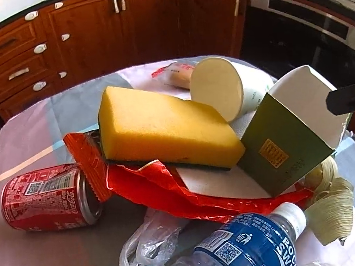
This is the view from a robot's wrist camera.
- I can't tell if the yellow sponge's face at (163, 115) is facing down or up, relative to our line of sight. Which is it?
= up
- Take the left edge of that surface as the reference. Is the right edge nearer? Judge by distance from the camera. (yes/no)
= no
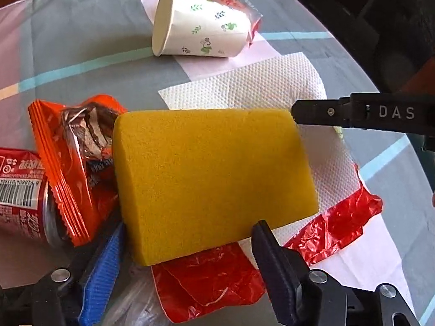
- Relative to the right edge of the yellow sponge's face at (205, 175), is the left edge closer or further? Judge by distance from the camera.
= closer
